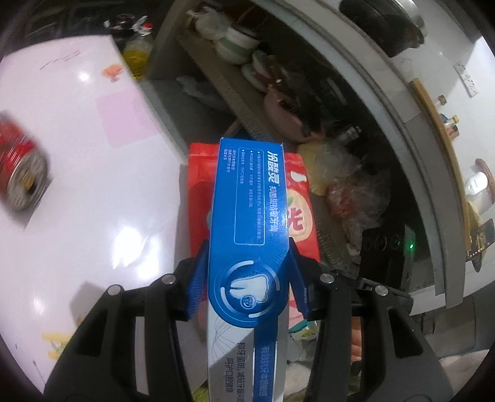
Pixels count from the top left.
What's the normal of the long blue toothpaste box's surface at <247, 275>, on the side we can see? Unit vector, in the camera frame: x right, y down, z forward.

[0.15, -0.36, -0.92]

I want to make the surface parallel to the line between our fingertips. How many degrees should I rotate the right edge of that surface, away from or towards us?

turn it 8 degrees towards us

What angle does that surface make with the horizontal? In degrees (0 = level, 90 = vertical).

27 degrees

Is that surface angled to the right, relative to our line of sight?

yep

